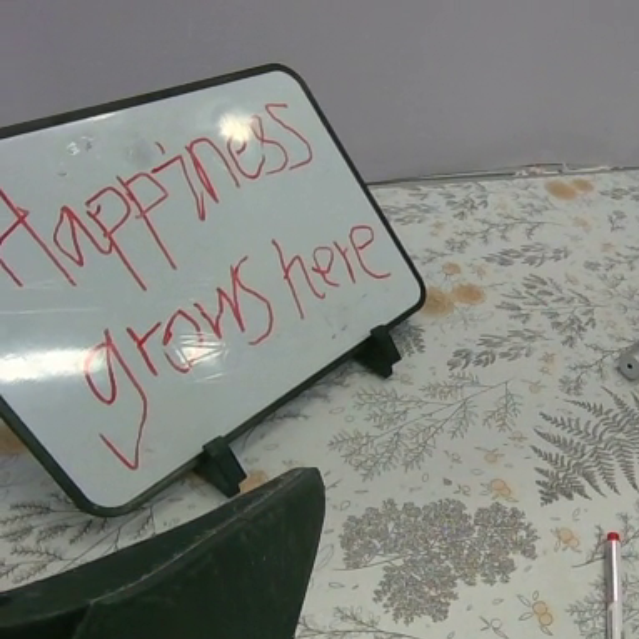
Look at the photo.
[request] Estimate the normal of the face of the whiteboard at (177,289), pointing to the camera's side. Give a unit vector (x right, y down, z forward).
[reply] x=0.47, y=-0.27, z=-0.84
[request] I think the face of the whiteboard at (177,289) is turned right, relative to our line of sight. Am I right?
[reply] yes
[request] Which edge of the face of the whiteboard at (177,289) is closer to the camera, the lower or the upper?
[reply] lower
